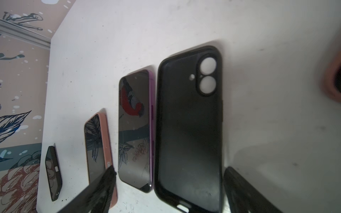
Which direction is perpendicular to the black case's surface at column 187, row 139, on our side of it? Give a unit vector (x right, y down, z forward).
[-0.56, -0.05, -0.83]
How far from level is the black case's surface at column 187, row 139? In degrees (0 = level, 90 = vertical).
1°
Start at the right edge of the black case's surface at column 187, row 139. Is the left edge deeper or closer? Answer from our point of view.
deeper
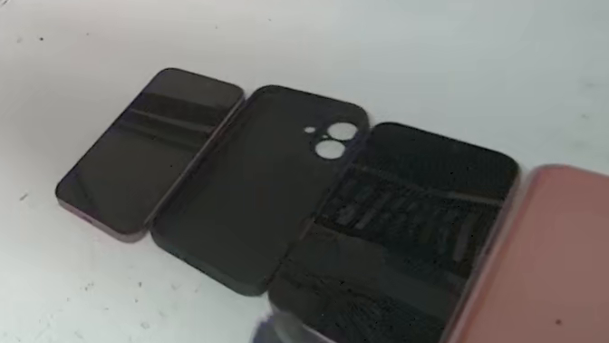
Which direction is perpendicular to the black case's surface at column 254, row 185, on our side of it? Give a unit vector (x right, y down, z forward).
[-0.03, -0.70, -0.72]
